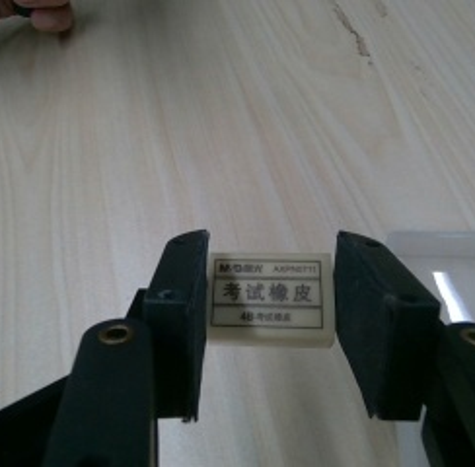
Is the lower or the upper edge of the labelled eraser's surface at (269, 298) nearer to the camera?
The lower edge.
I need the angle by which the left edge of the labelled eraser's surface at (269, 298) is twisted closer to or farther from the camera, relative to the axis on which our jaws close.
3° farther from the camera.
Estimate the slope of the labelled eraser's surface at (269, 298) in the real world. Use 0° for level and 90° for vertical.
6°.
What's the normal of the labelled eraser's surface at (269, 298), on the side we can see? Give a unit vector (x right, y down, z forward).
x=-0.02, y=-0.38, z=-0.92
